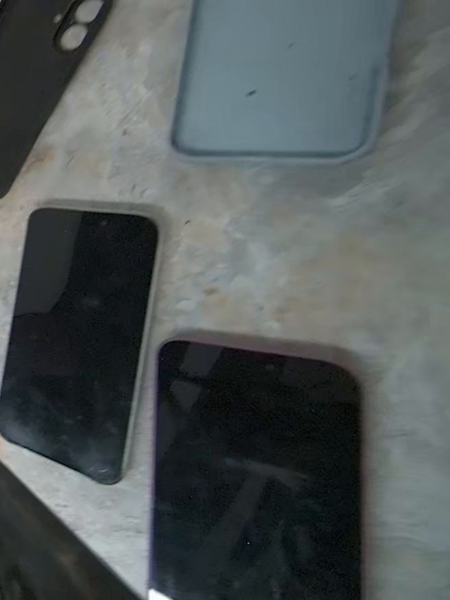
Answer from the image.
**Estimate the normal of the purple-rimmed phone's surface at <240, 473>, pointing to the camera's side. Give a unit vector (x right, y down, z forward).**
(-0.06, -0.05, -1.00)

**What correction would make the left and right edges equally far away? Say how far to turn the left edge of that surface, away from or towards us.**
Turn it towards us by 4°

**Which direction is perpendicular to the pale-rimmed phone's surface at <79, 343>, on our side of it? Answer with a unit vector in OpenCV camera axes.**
(-0.06, -0.05, -1.00)

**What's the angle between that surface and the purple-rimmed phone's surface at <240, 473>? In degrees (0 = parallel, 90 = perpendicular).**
0°

